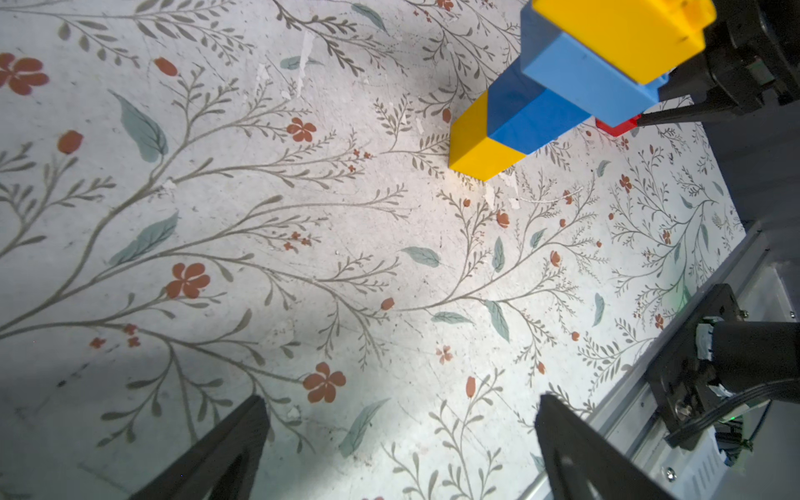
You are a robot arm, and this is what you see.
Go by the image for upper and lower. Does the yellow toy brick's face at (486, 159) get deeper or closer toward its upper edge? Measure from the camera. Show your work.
Normal (right, down, forward): [-0.11, 0.94, -0.32]
Result: closer
